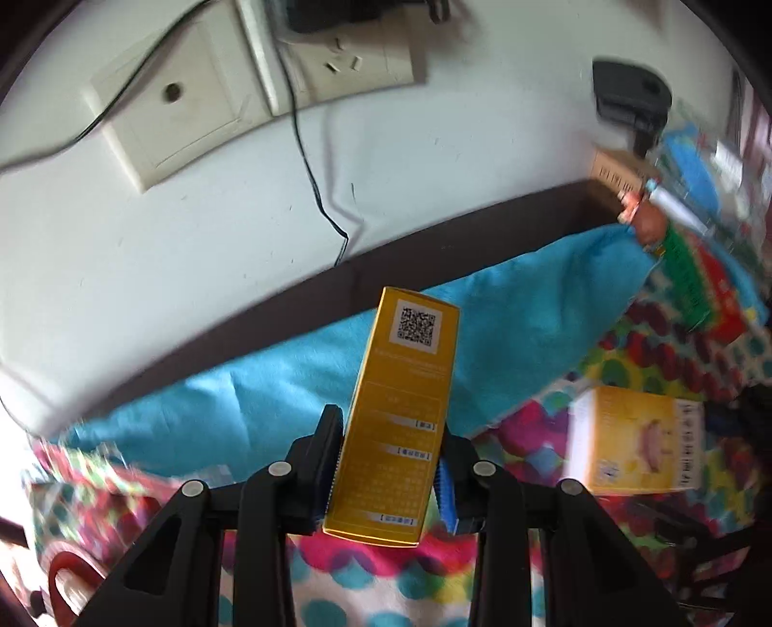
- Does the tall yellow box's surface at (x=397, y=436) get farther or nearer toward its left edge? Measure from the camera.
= Nearer.
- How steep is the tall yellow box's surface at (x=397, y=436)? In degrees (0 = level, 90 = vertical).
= 19°.
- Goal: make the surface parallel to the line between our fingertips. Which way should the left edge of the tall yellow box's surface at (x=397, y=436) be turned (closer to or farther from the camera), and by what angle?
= Turn it farther from the camera by 6°.
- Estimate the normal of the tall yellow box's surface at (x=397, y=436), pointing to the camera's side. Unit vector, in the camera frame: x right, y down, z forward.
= (0.13, -0.44, -0.89)
